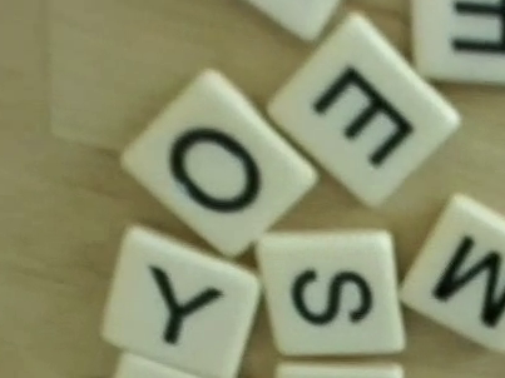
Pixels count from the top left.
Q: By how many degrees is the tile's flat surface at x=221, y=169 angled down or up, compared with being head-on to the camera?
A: 13 degrees down.
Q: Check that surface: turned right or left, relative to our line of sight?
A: Left.
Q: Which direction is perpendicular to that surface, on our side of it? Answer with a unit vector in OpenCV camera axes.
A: x=-0.25, y=0.24, z=-0.94
